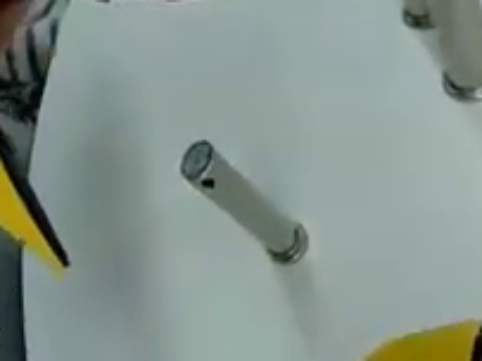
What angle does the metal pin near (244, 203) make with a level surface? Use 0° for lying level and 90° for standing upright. 89°
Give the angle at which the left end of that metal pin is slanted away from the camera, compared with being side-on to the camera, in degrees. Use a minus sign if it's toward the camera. -47
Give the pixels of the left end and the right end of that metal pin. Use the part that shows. (188, 149) and (303, 254)
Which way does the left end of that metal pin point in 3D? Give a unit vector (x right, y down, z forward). x=-0.53, y=-0.48, z=-0.70
